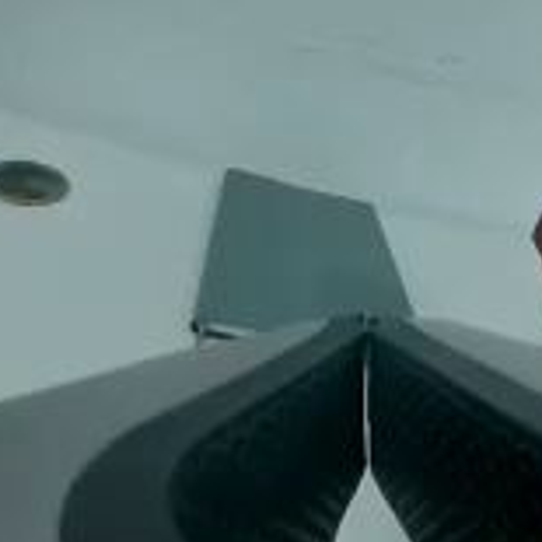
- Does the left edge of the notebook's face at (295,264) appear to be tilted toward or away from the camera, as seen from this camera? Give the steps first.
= Normal (right, down, forward): [0.26, -0.79, -0.56]
Result: toward the camera
